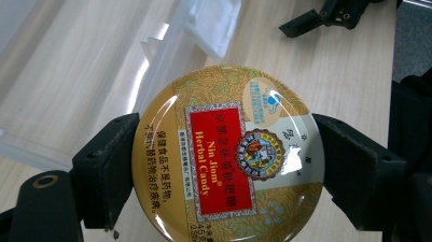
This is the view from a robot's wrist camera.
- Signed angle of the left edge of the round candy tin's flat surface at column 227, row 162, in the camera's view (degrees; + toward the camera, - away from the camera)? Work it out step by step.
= Normal (right, down, forward): [0.07, -0.09, -0.99]
Result: 7
